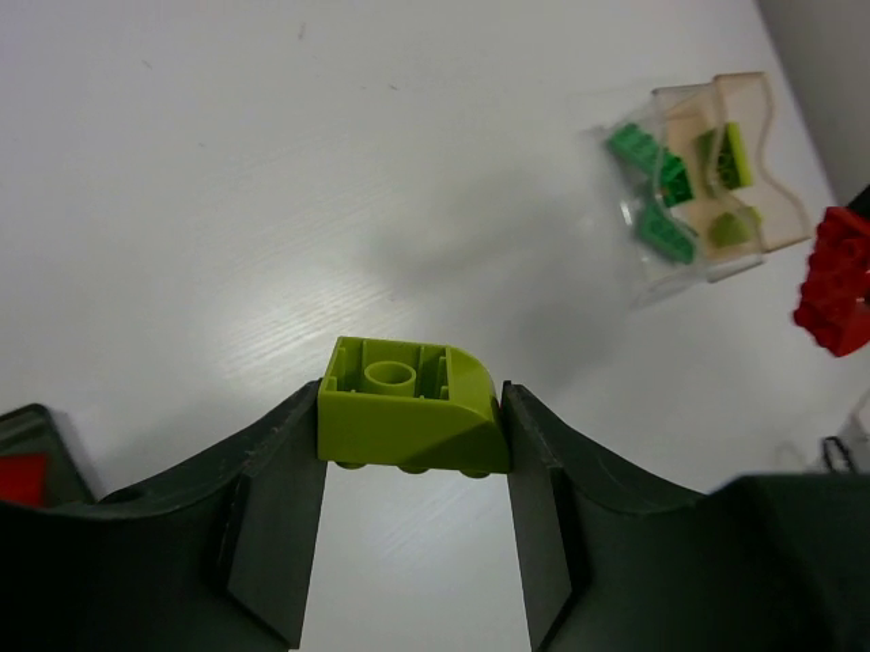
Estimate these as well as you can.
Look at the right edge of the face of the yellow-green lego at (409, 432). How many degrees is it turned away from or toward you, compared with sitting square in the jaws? 1 degree away
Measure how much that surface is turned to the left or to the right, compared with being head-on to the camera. 2 degrees left
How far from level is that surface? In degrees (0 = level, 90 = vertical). 39 degrees
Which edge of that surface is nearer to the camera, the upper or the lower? upper
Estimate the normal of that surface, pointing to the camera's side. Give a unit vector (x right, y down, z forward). x=0.01, y=0.38, z=-0.92
